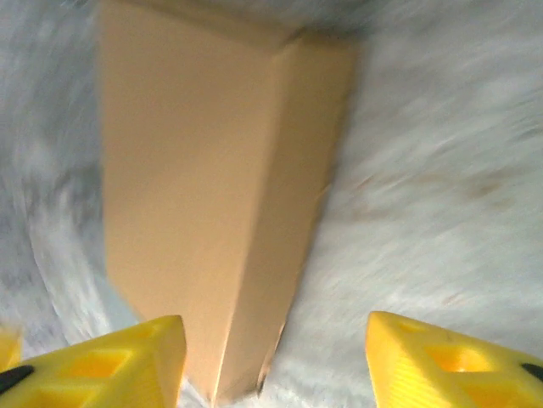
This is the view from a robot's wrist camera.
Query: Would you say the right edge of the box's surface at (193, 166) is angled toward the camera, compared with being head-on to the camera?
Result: yes
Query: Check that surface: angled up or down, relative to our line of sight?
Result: down
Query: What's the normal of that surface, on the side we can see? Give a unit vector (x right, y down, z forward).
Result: [-0.65, 0.25, -0.71]
